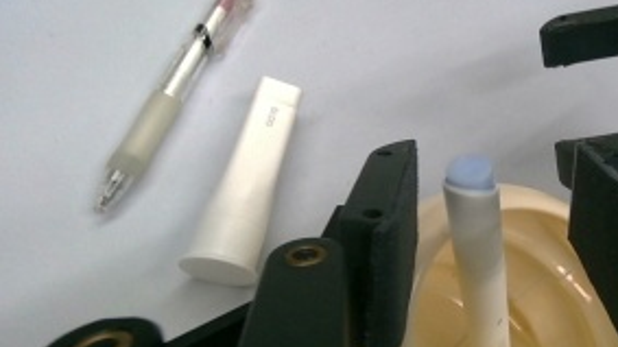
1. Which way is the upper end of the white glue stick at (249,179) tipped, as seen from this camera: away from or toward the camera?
Away from the camera
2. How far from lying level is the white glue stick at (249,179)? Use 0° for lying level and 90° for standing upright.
2°
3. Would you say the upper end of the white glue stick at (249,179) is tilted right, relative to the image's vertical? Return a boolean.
True
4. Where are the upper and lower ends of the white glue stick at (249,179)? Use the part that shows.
(281,81) and (216,282)
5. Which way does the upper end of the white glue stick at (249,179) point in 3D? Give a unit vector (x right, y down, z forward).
(0.20, -0.84, 0.50)
